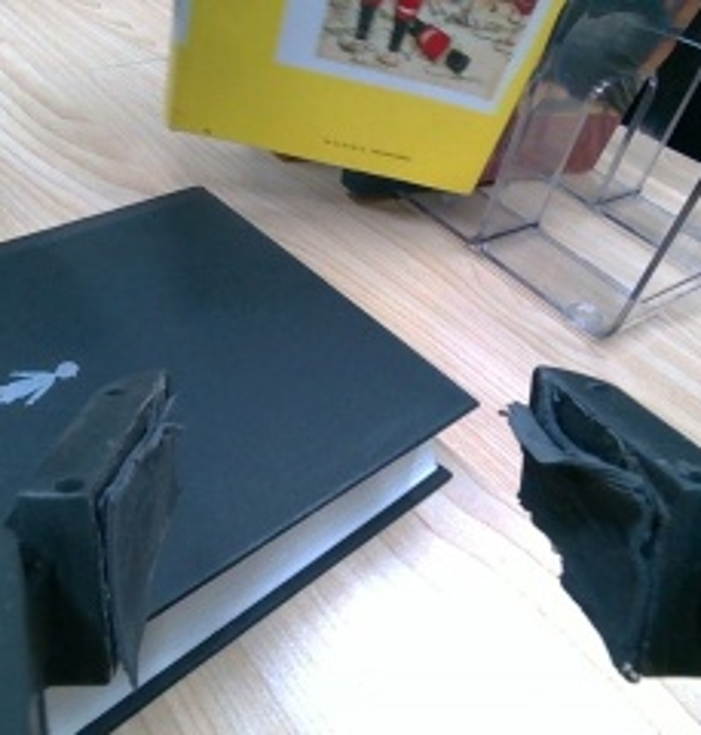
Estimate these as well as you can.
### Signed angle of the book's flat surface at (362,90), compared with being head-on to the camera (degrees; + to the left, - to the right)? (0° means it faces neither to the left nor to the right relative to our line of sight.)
-5

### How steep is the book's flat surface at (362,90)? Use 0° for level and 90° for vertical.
87 degrees

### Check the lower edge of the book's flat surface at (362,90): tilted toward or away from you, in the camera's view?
away from me

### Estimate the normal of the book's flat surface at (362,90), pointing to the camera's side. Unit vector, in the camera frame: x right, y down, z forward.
x=0.07, y=0.65, z=-0.75

